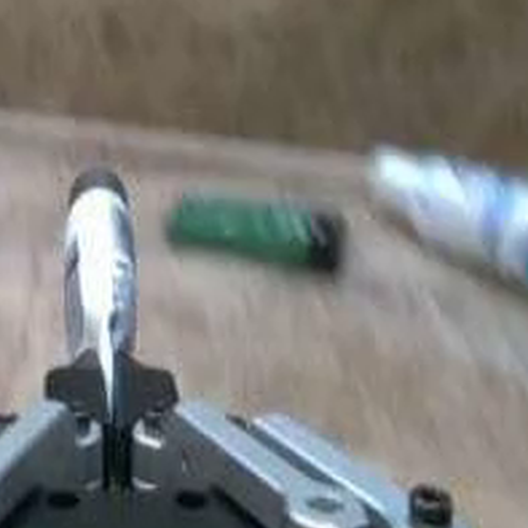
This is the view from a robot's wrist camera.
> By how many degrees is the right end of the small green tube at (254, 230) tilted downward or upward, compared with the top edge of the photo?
10 degrees downward
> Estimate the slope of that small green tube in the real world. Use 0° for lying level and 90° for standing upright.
7 degrees
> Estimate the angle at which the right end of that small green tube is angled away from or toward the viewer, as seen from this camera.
15 degrees toward the viewer
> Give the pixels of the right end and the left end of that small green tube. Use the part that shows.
(344, 245) and (167, 215)
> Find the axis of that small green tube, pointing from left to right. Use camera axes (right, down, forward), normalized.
[0.96, 0.12, -0.25]
